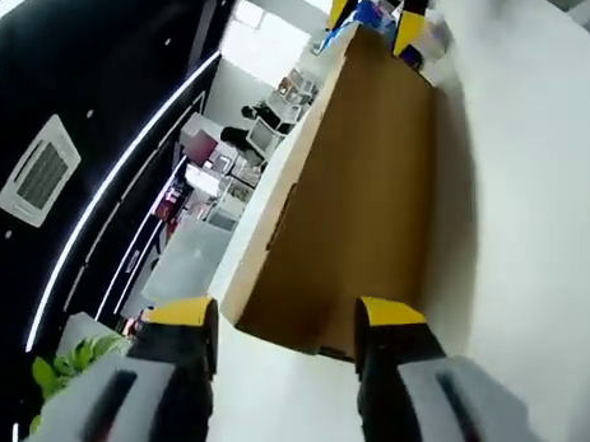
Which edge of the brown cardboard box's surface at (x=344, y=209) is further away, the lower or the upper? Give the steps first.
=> Normal (right, down, forward): [0.47, -0.19, -0.86]
Result: the upper edge
